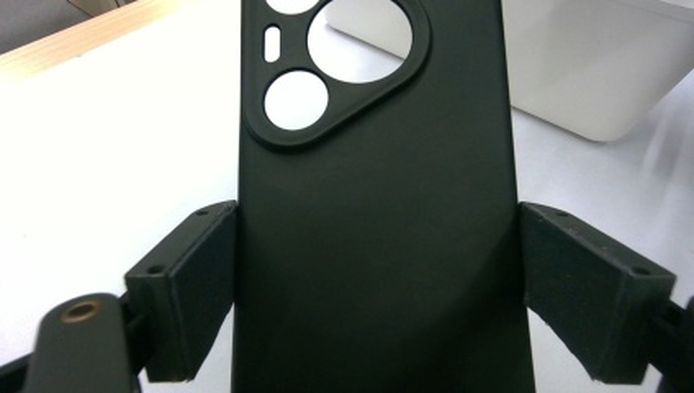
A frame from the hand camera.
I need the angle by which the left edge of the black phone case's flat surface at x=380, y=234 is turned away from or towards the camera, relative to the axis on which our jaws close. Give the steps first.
Normal (right, down, forward): [-0.03, -0.08, -1.00]
Line between the fingertips: [1.00, 0.00, 0.00]
Result: 2° away
